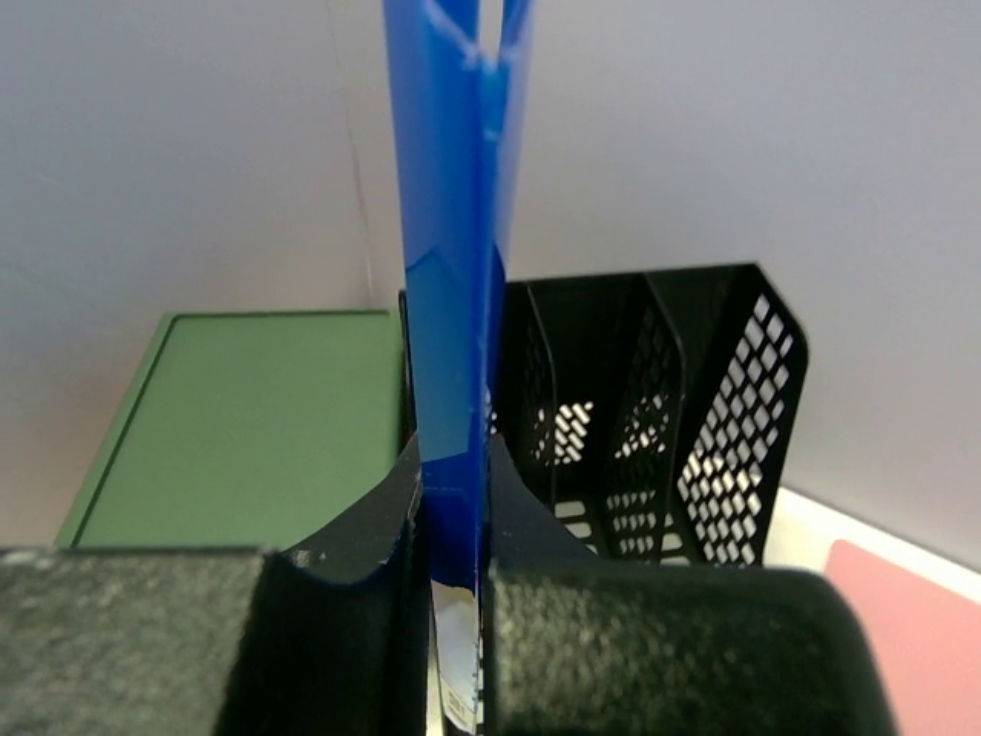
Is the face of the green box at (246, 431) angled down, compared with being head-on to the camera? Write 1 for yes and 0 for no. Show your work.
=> Normal (right, down, forward): (0.02, -0.68, -0.74)
Result: 0
